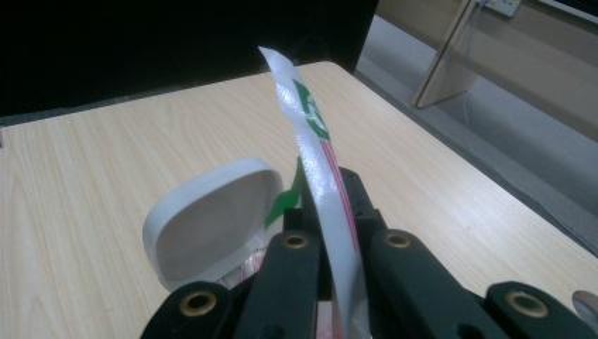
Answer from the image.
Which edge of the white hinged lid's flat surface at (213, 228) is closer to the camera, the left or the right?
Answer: Left.
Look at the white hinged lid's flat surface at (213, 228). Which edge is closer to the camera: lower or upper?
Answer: Upper.
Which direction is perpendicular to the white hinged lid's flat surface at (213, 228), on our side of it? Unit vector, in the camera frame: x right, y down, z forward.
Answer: x=0.69, y=0.62, z=-0.38
